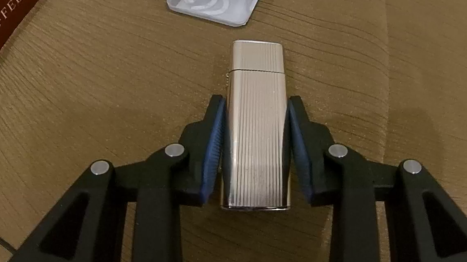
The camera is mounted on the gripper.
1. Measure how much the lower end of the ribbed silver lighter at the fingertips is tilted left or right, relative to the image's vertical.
Left by 1 degree
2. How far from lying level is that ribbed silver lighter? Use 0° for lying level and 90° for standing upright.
3 degrees
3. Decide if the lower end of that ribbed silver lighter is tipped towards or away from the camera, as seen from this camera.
Towards
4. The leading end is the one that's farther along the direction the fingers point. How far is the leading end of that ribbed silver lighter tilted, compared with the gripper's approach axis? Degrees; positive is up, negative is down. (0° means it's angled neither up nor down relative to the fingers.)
38
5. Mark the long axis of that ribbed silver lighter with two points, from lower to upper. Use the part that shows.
x=255, y=210 and x=258, y=40
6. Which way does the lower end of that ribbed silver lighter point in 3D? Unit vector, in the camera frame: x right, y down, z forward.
x=-0.06, y=0.97, z=-0.25
